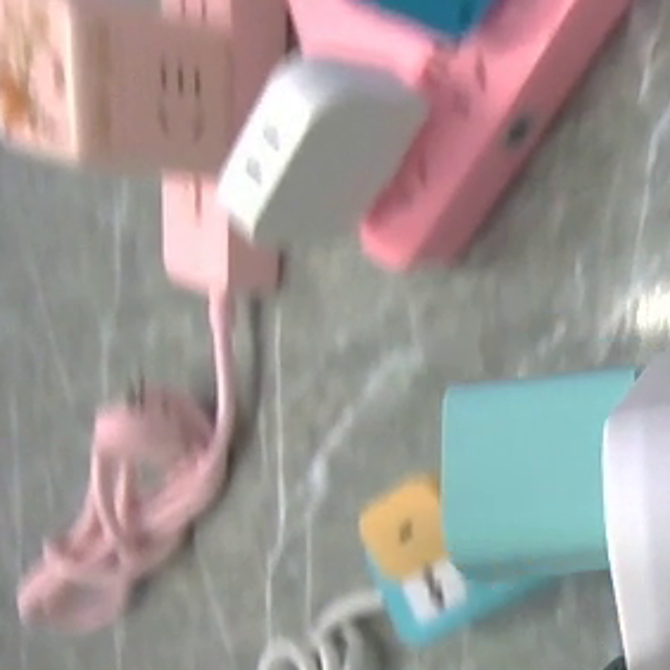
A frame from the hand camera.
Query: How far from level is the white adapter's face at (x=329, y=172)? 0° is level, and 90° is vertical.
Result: 78 deg
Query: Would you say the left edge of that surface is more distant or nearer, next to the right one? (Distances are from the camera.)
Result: nearer
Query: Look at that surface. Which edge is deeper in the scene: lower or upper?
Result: lower
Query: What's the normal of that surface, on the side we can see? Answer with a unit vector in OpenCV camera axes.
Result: x=0.61, y=0.69, z=-0.40
